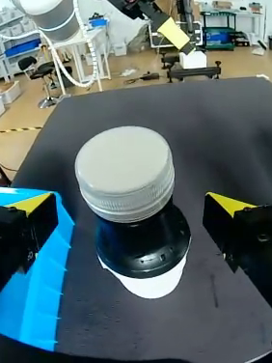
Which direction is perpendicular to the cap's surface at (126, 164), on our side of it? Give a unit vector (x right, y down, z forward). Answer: (-0.12, -0.59, -0.80)
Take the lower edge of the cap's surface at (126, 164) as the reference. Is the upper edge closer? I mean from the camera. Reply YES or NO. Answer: NO
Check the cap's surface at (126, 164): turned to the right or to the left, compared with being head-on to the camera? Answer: To the left.
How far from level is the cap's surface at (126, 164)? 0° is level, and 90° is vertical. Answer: 3 degrees.
